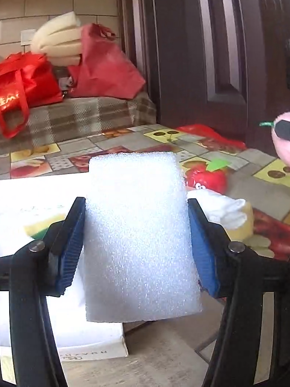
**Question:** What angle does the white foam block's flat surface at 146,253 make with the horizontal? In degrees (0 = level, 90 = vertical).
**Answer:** 40°

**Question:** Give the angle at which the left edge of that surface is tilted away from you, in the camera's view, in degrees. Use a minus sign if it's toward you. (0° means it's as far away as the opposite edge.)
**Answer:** -5

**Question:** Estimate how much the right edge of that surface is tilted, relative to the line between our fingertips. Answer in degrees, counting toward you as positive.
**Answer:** -1

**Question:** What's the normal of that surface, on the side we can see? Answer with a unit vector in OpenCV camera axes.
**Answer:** (0.08, -0.35, -0.93)

